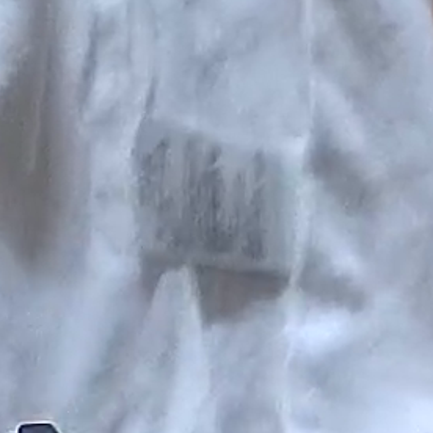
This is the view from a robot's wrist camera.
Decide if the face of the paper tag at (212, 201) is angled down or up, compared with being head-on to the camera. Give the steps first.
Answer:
Normal (right, down, forward): [0.54, -0.25, -0.81]
Result: up
